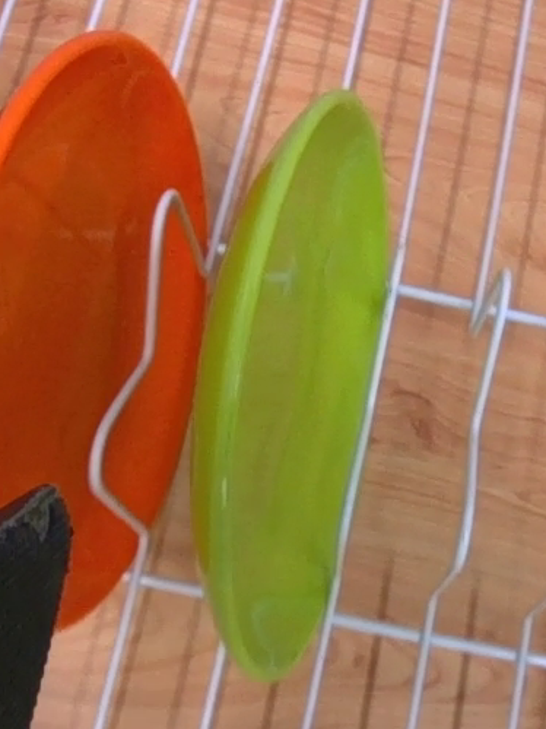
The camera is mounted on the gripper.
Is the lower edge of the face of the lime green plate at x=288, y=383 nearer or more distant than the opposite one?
More distant.
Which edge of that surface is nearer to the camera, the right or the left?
The left edge.
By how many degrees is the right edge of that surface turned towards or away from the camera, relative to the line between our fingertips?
72 degrees away from the camera.
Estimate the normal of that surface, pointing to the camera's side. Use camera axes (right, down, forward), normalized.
x=0.93, y=0.12, z=-0.34
